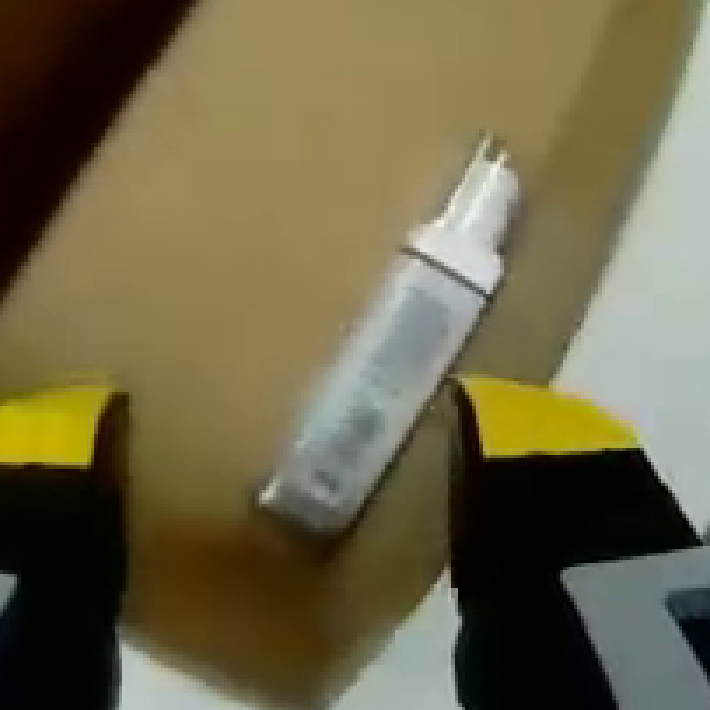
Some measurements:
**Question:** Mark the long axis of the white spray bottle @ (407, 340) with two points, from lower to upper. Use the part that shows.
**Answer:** (292, 525) and (510, 147)

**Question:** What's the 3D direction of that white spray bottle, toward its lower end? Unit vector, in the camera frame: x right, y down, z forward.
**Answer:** [-0.50, 0.86, -0.05]

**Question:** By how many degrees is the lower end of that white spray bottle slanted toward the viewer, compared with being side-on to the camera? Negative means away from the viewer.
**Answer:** 6

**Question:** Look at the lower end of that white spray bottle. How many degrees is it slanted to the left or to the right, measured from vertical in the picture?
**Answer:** 30° to the left

